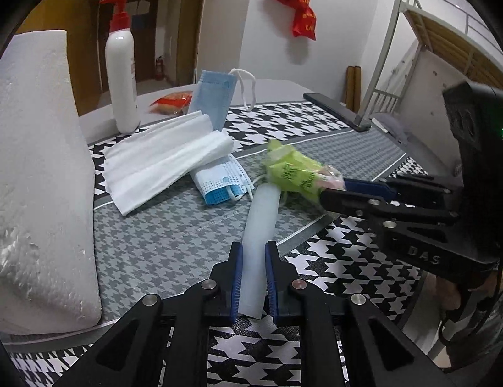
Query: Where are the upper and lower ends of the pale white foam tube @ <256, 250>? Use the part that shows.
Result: <264, 182> and <247, 317>
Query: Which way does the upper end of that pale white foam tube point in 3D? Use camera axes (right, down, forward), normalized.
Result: x=0.13, y=-0.75, z=0.65
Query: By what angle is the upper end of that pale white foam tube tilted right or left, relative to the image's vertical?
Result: right by 7°
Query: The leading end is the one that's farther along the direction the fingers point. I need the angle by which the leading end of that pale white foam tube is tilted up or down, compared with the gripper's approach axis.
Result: up by 35°
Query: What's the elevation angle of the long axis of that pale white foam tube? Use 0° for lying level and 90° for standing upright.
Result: 3°
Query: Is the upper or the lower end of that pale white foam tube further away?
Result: the upper end
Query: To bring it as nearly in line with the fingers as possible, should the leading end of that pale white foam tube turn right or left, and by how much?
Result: turn it left by 9°
